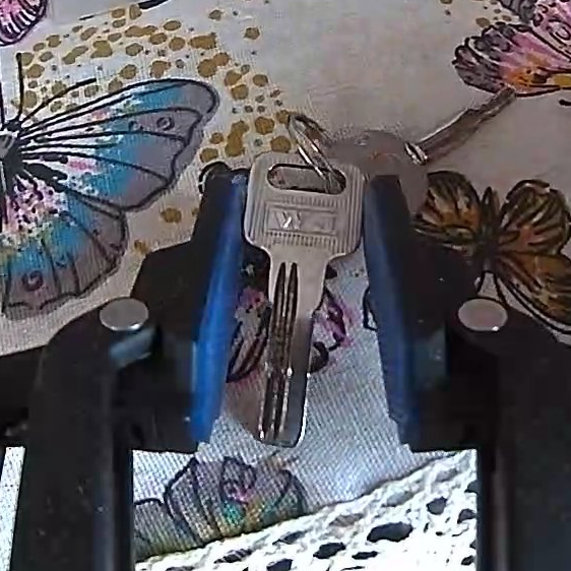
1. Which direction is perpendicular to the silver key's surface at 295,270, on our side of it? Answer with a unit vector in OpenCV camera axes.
(0.02, -0.20, -0.98)
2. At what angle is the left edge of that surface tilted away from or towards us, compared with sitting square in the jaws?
2° towards
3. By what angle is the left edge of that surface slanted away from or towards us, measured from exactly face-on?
2° towards
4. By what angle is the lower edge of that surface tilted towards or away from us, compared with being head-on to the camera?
13° towards
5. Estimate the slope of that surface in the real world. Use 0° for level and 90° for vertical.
6°
